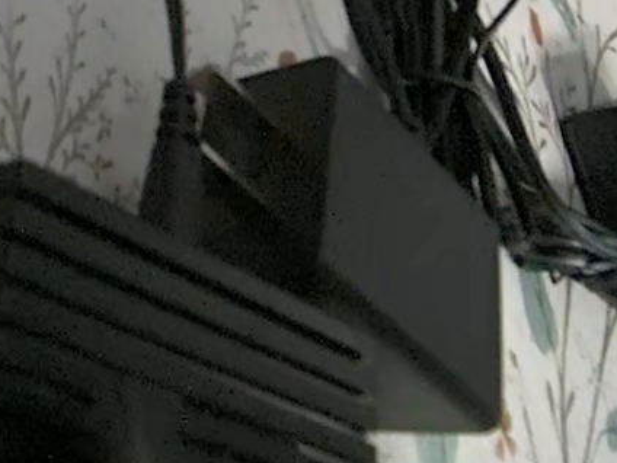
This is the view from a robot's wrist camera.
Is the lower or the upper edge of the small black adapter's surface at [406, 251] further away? the upper edge
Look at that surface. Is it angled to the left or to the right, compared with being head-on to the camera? to the right
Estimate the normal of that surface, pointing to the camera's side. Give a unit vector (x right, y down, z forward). [0.83, -0.09, -0.54]
